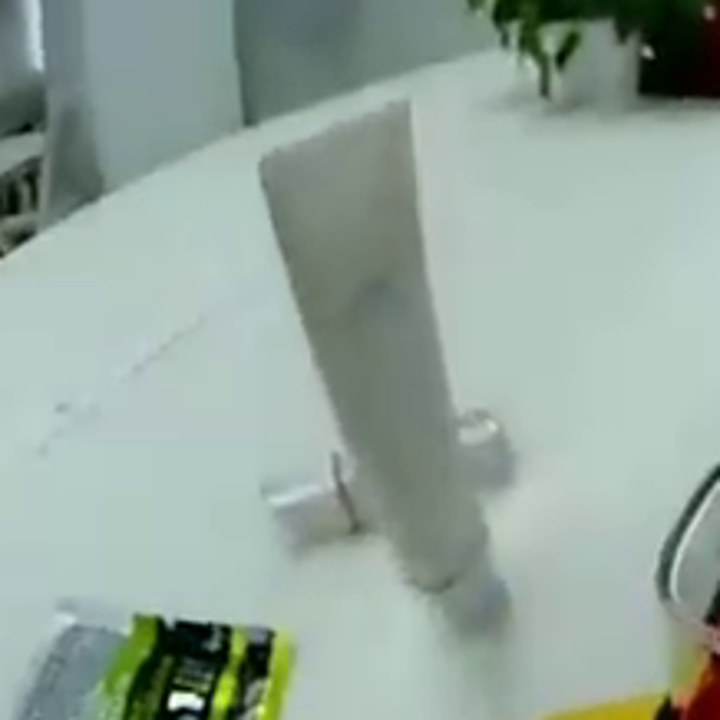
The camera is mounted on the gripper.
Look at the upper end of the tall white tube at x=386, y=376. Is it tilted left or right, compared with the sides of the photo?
Left

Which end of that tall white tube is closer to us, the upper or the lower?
Upper

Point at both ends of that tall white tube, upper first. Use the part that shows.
x=336, y=118 and x=473, y=626

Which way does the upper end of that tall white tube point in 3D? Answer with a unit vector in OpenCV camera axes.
x=-0.26, y=-0.86, z=-0.44

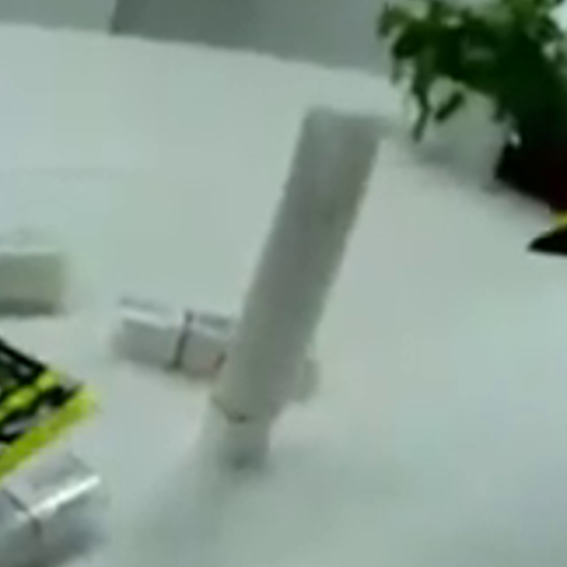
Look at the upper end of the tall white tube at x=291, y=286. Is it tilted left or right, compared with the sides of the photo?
Right

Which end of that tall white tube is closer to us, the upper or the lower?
Upper

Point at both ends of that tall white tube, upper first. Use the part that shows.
x=351, y=109 and x=227, y=461

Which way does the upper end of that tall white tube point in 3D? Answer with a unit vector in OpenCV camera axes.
x=0.30, y=-0.87, z=-0.40

